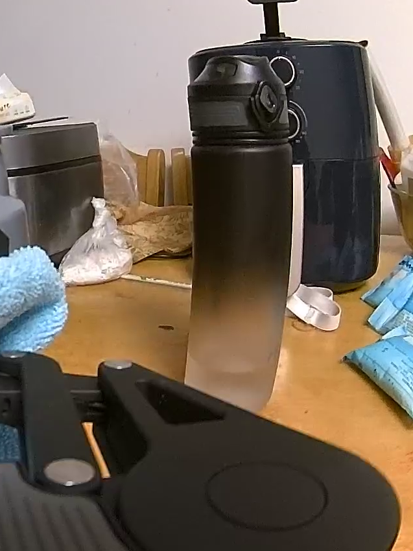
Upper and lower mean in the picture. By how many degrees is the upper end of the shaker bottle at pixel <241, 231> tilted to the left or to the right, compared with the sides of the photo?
Right by 4 degrees.
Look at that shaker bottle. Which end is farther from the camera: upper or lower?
Lower.
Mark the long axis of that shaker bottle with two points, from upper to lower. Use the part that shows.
<238, 55> and <217, 406>
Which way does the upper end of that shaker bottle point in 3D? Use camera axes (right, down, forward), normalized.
[0.07, -0.94, -0.35]
